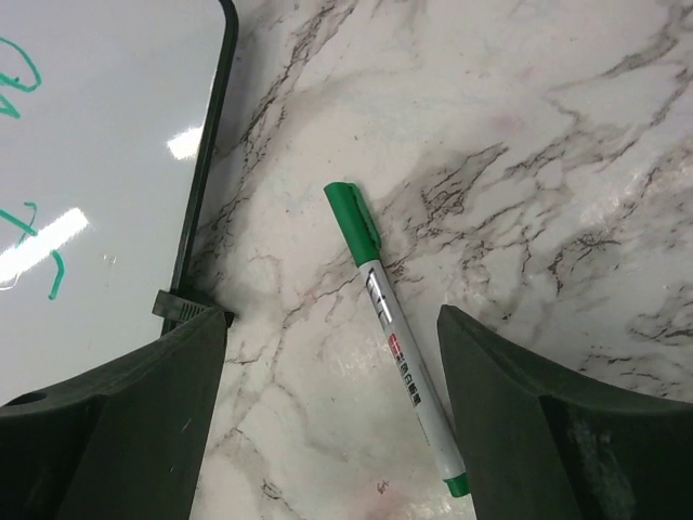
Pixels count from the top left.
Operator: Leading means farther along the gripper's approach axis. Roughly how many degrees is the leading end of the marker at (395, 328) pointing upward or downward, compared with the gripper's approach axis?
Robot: 27° up
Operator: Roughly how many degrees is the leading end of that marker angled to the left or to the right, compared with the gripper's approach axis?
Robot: 22° left
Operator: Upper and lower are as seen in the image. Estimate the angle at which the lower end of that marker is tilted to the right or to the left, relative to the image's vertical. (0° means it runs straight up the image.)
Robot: 22° right
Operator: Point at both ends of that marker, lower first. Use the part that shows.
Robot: (462, 496) and (336, 181)
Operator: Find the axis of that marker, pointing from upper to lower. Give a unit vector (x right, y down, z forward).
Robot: [0.35, 0.91, -0.22]
